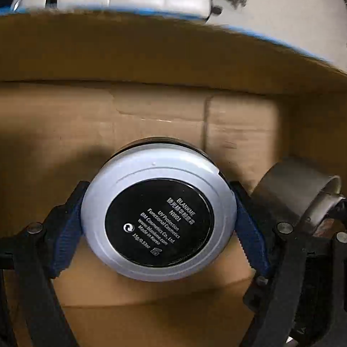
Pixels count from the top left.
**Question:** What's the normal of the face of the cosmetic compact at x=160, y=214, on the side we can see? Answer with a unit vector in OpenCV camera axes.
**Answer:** (0.12, 0.23, -0.97)

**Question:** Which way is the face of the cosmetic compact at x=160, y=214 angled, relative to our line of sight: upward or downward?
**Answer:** down

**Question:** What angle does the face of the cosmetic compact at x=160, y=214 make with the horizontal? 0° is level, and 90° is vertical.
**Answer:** 12 deg

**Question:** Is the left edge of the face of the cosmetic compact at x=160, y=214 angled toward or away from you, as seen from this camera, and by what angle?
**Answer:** toward by 4 deg

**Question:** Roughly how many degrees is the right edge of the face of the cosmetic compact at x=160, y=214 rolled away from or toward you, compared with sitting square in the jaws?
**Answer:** away by 2 deg

